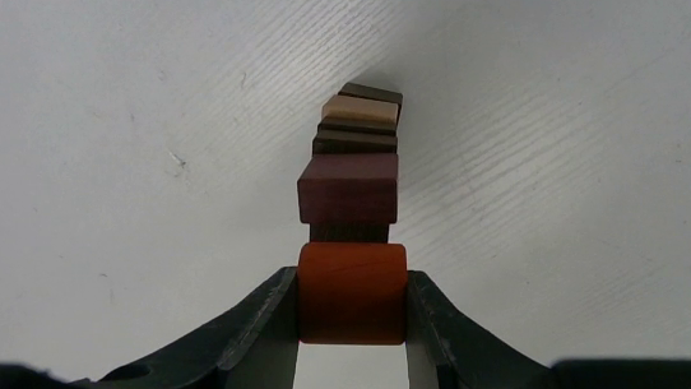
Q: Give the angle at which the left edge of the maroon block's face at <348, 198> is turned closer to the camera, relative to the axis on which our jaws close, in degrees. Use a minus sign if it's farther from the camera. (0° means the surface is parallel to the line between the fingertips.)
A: -5
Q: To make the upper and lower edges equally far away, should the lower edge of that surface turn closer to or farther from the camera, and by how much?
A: turn it closer to the camera by 17 degrees
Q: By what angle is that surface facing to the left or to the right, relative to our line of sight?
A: left by 8 degrees
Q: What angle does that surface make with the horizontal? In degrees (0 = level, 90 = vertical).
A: 4 degrees
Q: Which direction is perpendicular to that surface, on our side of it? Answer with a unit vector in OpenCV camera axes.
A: [-0.15, 0.28, -0.95]
